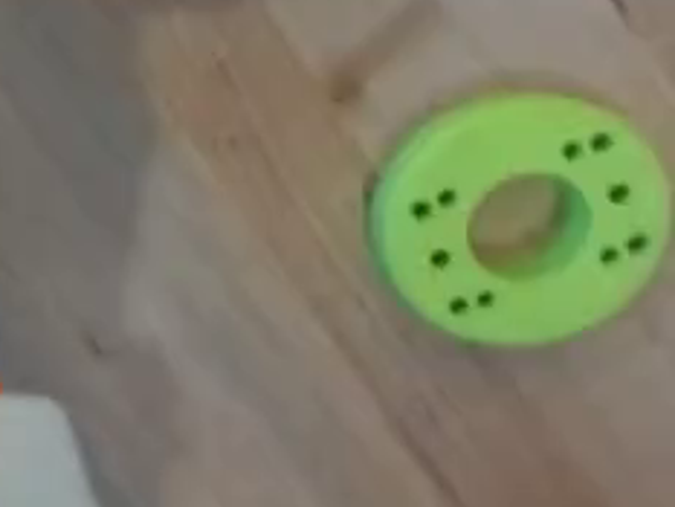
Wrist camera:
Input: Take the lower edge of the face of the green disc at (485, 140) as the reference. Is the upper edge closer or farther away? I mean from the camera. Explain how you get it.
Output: Normal (right, down, forward): [0.29, 0.28, -0.92]
Result: closer
